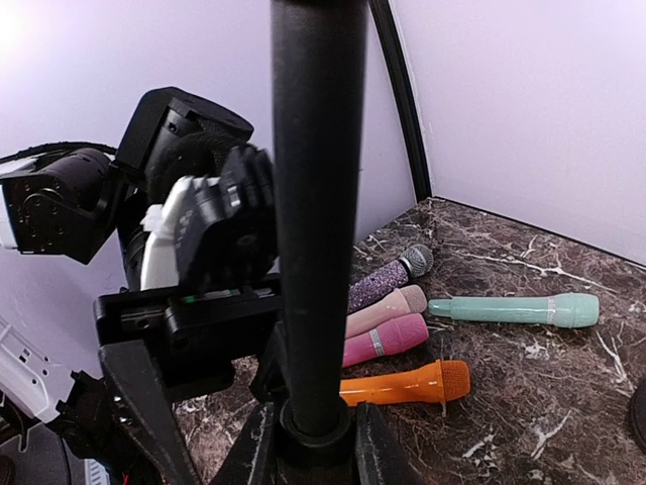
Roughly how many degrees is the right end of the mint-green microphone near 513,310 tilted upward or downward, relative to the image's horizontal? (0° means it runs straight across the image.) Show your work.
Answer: Ends: right 599,311; left 428,306
Result: 2° down
